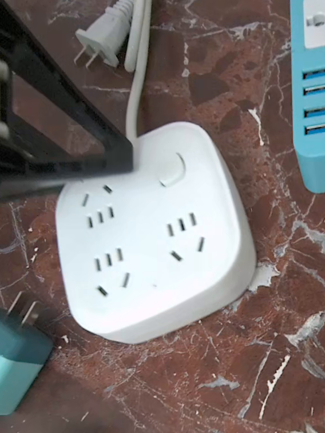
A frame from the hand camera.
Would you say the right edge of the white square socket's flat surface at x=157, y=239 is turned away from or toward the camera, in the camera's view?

Toward

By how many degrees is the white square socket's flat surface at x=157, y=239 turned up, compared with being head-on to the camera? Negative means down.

26

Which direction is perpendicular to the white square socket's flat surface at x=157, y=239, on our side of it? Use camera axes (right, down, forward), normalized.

x=-0.46, y=-0.43, z=-0.78

